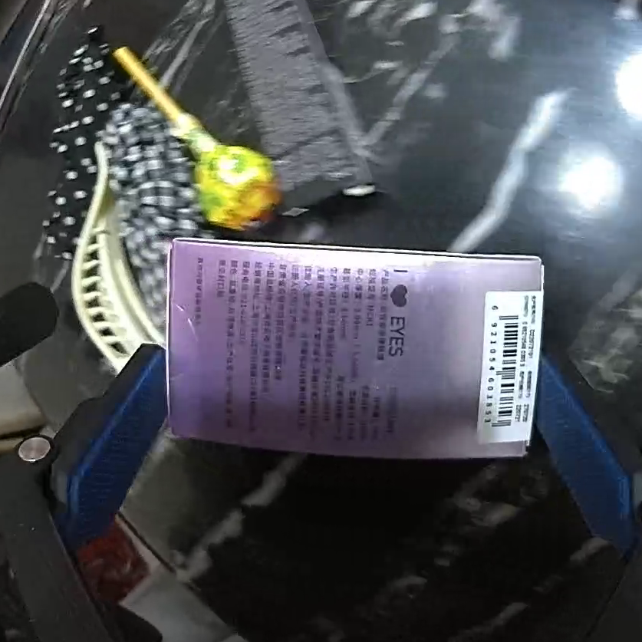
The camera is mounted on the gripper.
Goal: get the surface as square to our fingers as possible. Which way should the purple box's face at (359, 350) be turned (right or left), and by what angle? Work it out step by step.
Normal (right, down, forward): [-0.09, 0.13, -0.99]
Fingers: [0.06, -0.47, 0.88]
Result: Turn it right by 2°
